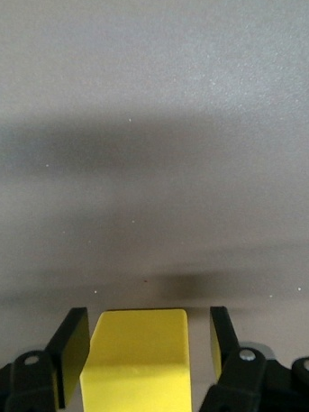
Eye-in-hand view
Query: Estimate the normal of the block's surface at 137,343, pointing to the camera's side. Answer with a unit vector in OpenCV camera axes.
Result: (-0.07, -0.96, -0.28)
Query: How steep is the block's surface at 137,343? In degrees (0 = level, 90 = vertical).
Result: 89°
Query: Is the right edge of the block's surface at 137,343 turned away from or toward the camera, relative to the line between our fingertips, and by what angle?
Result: toward by 2°
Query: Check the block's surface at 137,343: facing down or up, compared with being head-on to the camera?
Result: up
